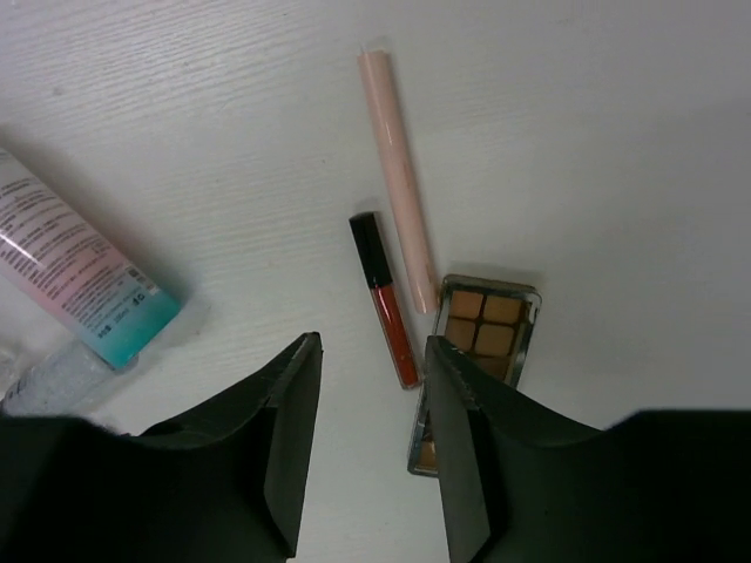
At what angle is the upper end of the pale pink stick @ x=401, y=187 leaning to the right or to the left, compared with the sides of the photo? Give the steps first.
Ends: upper x=370, y=51; lower x=429, y=312
Result: 13° to the left
